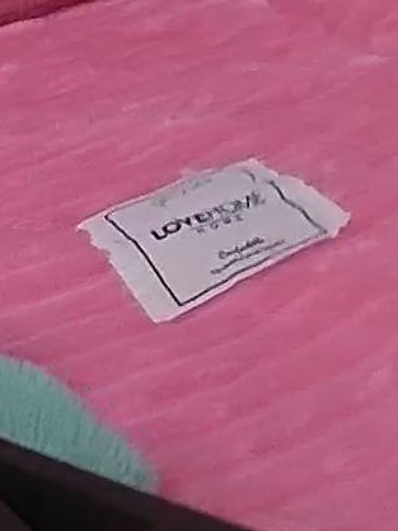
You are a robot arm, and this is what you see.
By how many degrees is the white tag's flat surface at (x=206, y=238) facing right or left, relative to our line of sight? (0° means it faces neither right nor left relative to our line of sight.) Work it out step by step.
Normal (right, down, forward): [-0.02, -0.82, -0.57]
Result: 2 degrees left

